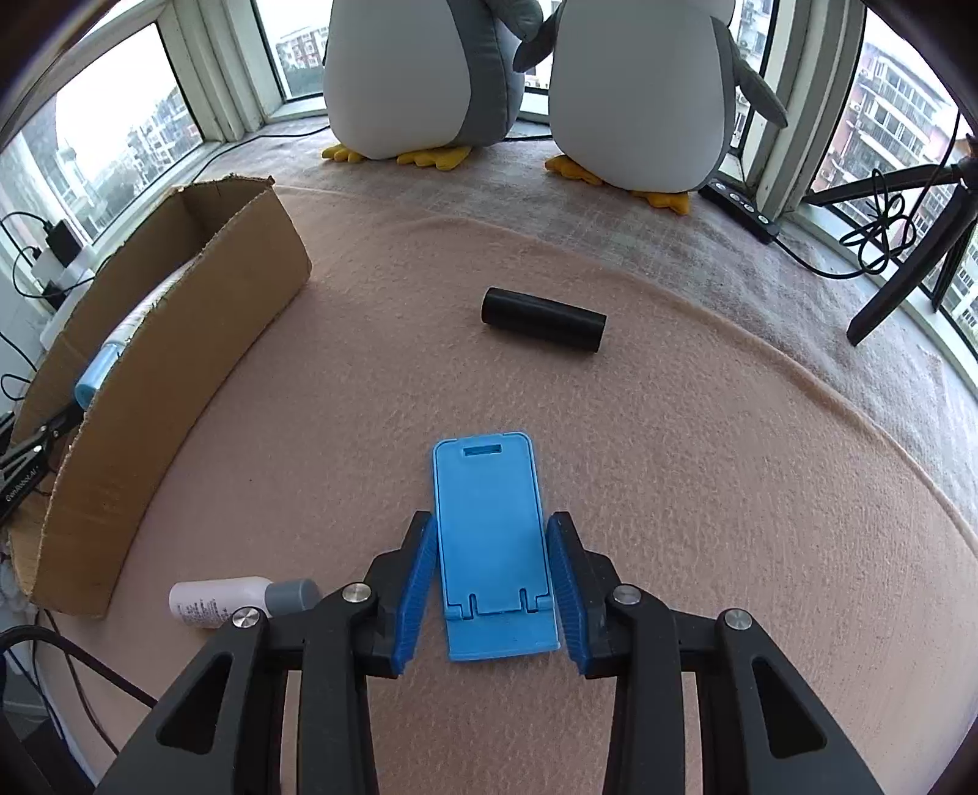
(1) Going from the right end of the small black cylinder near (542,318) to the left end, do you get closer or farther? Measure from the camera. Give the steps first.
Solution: Ends: left (482,303); right (601,336)
Axis, right to left (right, down, forward): [-0.93, -0.30, 0.23]
Result: farther
